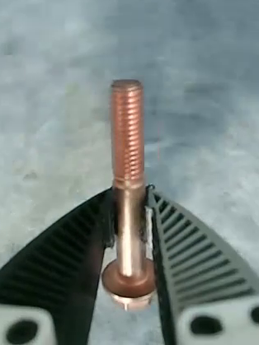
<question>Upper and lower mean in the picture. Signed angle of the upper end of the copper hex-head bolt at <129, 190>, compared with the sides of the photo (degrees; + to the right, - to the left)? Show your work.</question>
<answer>Ends: upper <130, 80>; lower <129, 309>
Result: 0</answer>
